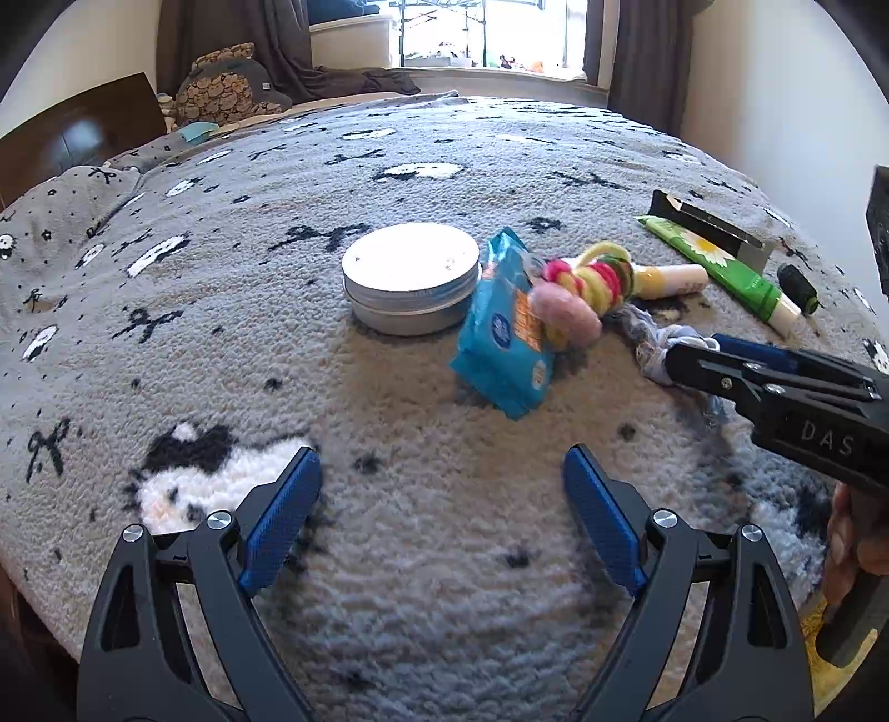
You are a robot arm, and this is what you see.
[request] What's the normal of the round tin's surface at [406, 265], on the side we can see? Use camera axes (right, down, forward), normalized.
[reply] (-0.05, -0.64, -0.77)
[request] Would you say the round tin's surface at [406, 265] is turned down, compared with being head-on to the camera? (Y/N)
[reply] N
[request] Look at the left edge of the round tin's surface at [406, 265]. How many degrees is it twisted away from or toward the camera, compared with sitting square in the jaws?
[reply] Away by 3°.
